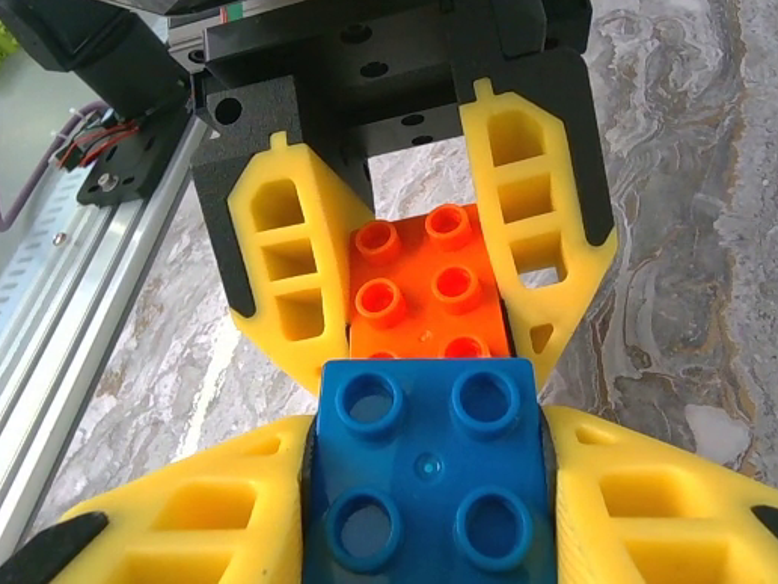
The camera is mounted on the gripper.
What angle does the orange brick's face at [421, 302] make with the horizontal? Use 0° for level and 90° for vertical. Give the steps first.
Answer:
Normal (right, down, forward): [-0.27, -0.50, -0.83]
Up: [-0.43, -0.48, -0.76]
Result: 10°
